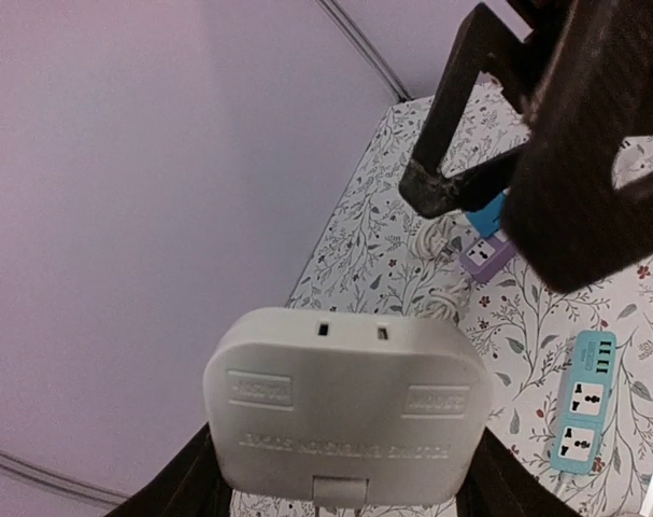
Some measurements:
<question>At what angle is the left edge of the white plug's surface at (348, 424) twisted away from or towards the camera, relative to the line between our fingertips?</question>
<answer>away from the camera by 4°</answer>
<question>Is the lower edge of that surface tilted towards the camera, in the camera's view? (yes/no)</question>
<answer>no</answer>
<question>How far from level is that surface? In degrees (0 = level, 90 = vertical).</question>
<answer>59°</answer>
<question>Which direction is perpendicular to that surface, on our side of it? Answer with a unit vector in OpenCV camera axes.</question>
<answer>(-0.10, 0.23, -0.97)</answer>
